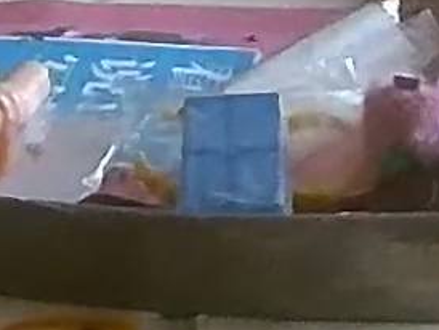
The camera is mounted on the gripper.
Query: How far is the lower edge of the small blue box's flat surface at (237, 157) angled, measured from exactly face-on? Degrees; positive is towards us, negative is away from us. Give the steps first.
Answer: Normal (right, down, forward): (-0.02, -0.57, -0.82)
Result: 35
